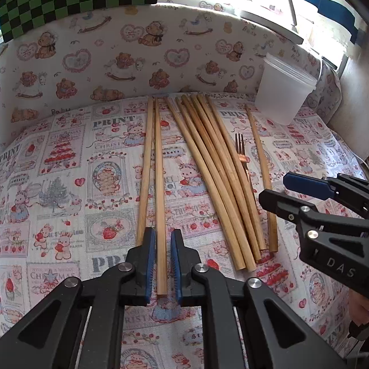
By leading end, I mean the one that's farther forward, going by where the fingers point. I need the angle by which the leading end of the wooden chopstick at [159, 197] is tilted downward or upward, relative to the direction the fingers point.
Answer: up by 42 degrees
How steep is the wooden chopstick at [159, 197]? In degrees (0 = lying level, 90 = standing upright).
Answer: 1 degree
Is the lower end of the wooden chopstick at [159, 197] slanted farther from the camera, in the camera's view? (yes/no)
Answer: no
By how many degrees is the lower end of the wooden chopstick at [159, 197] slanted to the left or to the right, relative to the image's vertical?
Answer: right by 2 degrees
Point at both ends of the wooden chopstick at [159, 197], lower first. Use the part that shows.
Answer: [162, 295] and [157, 98]
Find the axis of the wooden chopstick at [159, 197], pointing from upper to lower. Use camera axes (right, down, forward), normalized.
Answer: [0.10, 0.83, -0.55]
